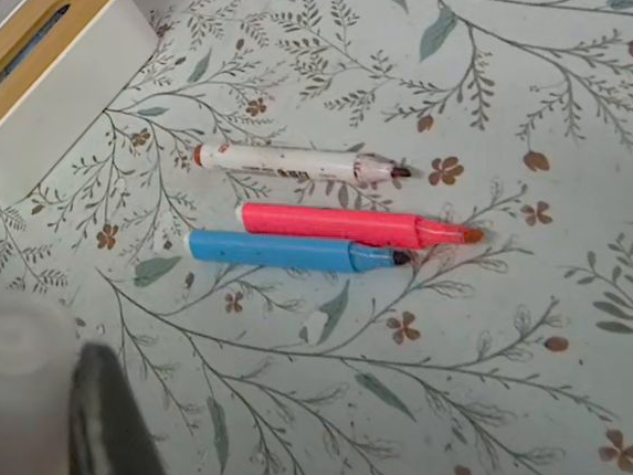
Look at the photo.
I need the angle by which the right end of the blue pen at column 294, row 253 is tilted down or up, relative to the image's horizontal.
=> down by 4°
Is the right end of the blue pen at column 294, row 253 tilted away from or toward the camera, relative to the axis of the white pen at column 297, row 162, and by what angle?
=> away by 3°
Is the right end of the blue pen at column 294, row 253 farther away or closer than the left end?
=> closer
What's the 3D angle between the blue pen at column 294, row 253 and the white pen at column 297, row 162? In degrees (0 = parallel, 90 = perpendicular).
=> 6°
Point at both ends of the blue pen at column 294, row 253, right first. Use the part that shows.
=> column 410, row 262 and column 189, row 244
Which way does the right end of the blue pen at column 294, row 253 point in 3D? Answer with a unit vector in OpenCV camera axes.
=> (0.90, 0.00, -0.44)
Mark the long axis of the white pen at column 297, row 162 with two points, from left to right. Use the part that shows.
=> column 194, row 153 and column 410, row 173
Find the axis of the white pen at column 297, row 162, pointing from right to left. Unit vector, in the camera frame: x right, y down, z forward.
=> (-0.87, -0.09, 0.48)
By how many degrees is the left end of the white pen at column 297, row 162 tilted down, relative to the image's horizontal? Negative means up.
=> -5
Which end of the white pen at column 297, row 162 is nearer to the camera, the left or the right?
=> right
